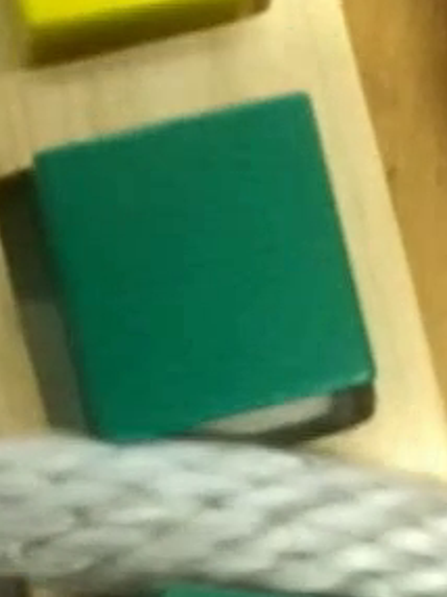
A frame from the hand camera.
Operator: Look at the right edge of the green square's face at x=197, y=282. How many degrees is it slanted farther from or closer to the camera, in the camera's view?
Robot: farther by 7°
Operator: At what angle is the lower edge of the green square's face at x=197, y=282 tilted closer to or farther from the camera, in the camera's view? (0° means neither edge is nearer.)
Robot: closer by 5°
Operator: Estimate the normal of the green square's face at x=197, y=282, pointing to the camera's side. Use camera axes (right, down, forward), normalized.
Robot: x=0.13, y=-0.08, z=-0.99
